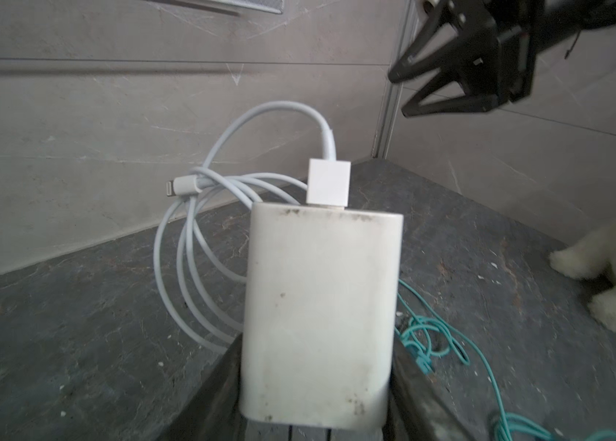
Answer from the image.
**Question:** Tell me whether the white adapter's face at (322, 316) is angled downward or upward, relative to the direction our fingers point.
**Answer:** Upward.

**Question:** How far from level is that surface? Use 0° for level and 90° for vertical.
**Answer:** 57°.

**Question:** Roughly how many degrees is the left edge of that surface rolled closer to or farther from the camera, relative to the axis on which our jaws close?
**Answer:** 1° farther from the camera.

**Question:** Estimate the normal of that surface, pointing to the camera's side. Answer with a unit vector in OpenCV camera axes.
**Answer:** x=-0.04, y=0.04, z=-1.00

